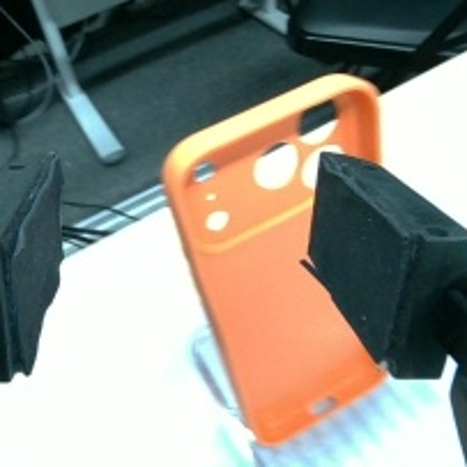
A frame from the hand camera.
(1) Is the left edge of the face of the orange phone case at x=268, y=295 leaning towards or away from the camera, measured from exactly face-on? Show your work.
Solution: Normal (right, down, forward): [0.48, 0.44, -0.76]
Result: Towards the camera.
